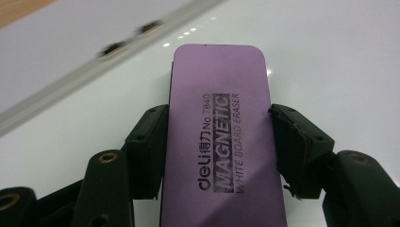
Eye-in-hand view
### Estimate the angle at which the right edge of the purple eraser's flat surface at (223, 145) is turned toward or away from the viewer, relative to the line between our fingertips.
away by 2 degrees

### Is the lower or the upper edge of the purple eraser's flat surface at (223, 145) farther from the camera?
upper

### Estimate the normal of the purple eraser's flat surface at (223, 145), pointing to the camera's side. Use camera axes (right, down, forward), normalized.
[0.03, -0.41, -0.91]

